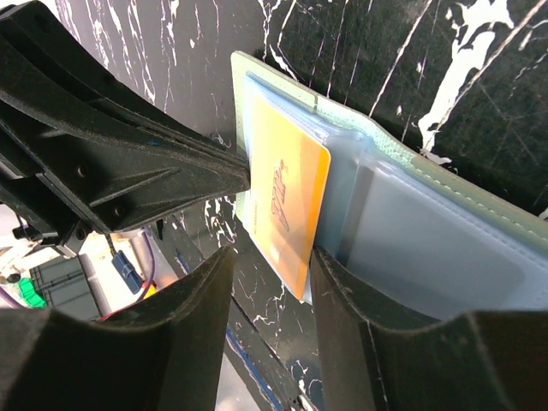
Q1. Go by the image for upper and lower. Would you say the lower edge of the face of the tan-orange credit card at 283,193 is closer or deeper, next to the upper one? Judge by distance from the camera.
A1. Deeper.

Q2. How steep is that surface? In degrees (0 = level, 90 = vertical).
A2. 5°.

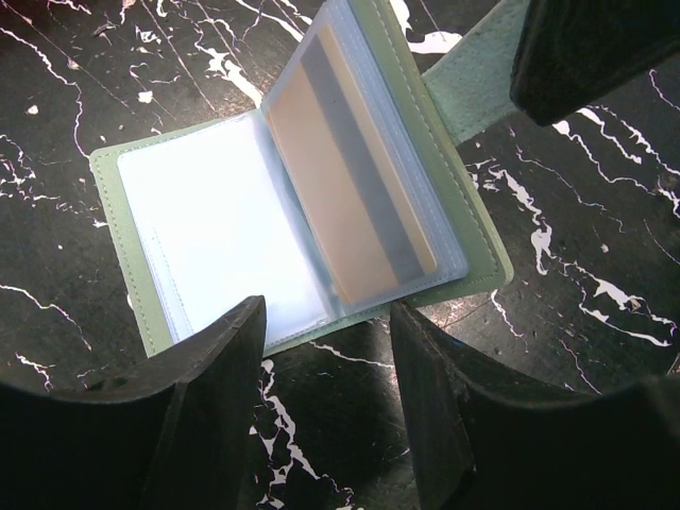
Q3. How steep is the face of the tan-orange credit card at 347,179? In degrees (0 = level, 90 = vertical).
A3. 61°.

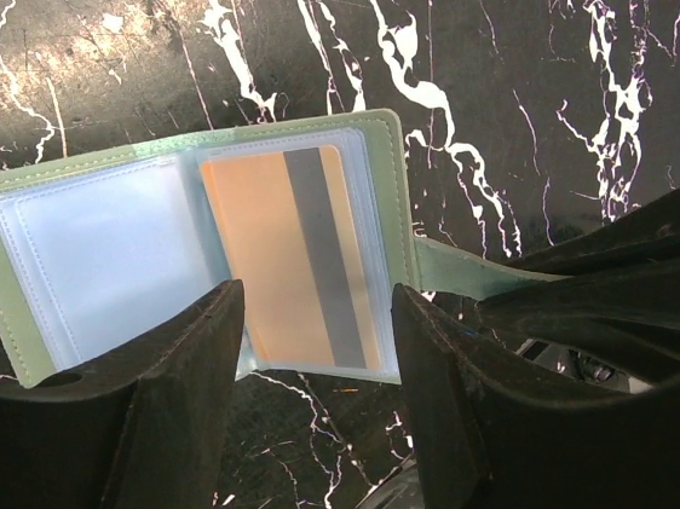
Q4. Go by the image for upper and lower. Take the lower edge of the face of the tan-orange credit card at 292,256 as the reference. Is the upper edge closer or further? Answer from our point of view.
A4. Closer.

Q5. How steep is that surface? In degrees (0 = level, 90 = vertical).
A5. 54°.

